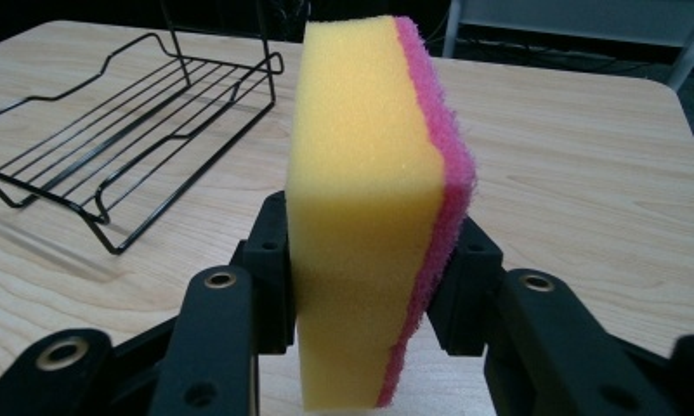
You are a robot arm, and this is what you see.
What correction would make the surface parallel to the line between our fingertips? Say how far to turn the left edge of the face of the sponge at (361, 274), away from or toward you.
turn it toward me by 2°
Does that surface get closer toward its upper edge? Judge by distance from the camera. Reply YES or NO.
YES
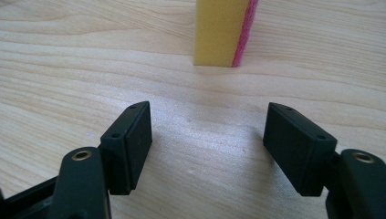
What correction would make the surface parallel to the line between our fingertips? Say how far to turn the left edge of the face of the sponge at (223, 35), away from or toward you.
turn it toward me by 5°
